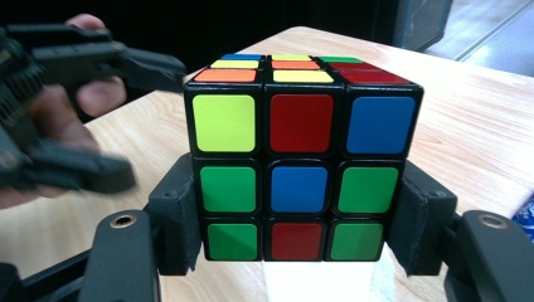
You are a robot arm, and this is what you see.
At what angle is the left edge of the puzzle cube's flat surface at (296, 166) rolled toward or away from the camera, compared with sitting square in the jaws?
1° away
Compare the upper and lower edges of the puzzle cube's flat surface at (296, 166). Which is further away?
lower
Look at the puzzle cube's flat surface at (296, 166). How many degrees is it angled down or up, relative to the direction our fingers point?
6° down
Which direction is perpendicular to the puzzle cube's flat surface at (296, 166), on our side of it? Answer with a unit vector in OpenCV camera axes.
[-0.01, 0.40, -0.91]
